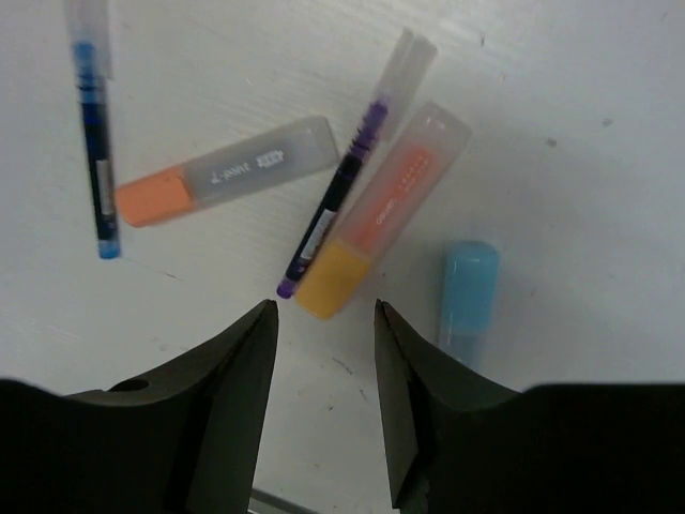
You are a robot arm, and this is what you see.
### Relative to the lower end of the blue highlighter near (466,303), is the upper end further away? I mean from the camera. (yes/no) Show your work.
Ends: upper (476,241); lower (456,365)
Axis, lower to upper (right, down, forward): [0.01, -0.90, -0.43]
Result: No

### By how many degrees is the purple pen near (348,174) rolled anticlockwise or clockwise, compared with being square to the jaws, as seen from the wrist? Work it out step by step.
Ends: upper (425,38); lower (281,296)
Axis, lower to upper (right, down, forward): [0.47, -0.79, -0.39]
Fingers: [0.01, -0.77, 0.64]
Result: Clockwise by 30°

